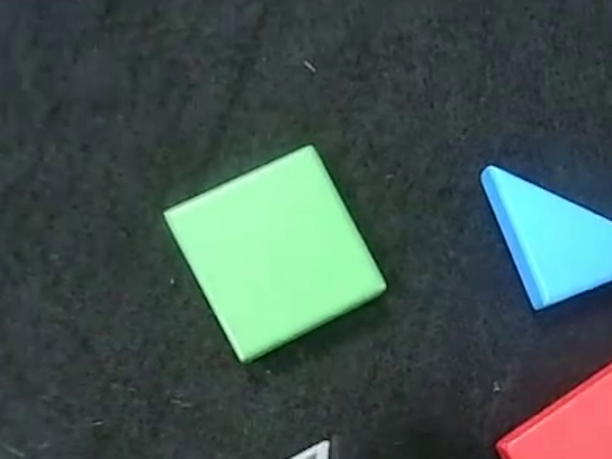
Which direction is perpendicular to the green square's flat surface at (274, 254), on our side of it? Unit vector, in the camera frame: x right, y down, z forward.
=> x=0.04, y=-0.27, z=-0.96
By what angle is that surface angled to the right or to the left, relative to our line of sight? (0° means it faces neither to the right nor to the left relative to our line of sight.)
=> 0°
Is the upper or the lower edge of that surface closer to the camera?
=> lower
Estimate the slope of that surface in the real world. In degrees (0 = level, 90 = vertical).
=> 1°
